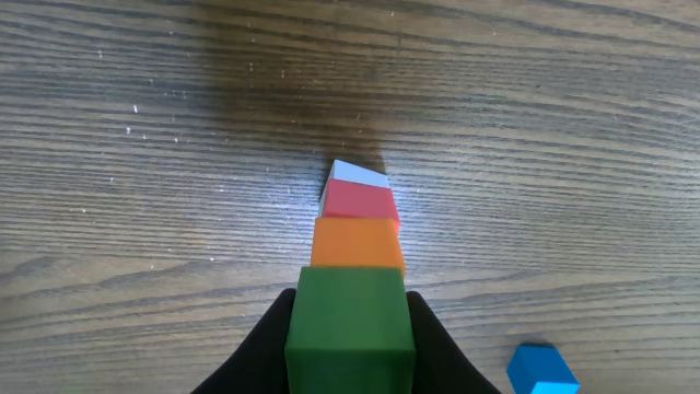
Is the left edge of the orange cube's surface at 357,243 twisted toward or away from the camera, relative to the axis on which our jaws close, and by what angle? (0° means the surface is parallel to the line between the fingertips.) Away by 2°.
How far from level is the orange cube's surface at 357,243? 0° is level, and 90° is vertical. 86°.
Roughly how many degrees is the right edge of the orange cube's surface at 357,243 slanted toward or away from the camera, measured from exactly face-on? 0°.
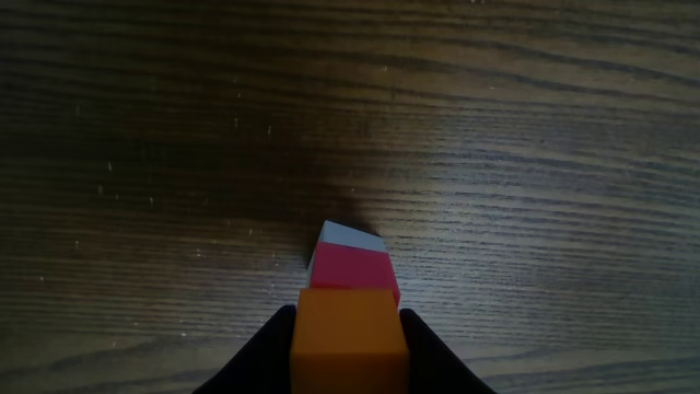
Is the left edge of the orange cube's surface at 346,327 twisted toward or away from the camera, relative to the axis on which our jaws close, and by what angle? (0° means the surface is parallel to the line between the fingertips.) Toward by 2°.
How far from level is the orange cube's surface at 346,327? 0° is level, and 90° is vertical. 84°.
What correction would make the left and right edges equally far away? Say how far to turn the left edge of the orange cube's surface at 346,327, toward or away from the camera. Turn it away from the camera by 3°.
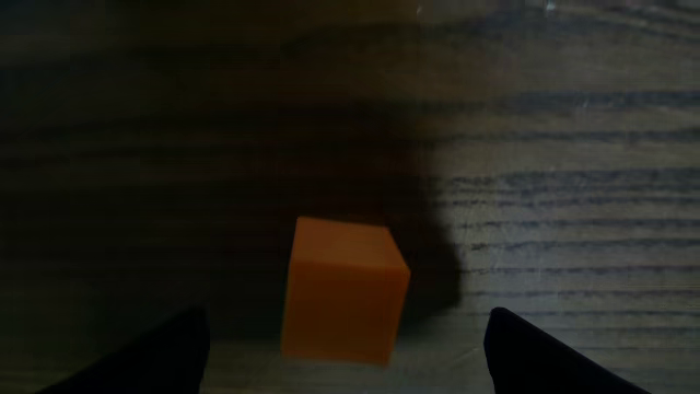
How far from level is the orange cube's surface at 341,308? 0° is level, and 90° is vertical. 6°.
